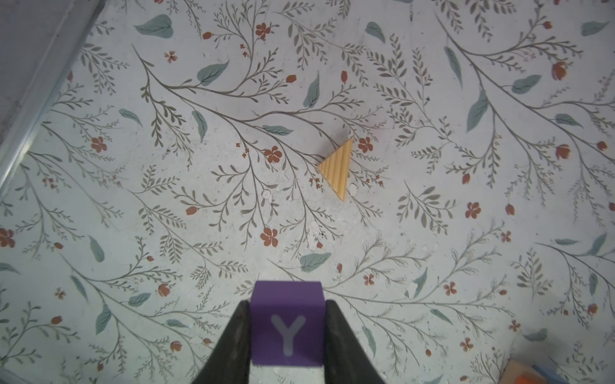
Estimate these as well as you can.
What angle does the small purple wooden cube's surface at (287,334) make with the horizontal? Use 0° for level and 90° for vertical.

7°

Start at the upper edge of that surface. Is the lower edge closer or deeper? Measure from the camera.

deeper

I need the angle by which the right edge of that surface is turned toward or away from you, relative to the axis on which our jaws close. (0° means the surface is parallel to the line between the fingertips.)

2° toward me

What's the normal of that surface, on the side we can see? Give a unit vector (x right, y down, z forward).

(0.05, 0.19, -0.98)

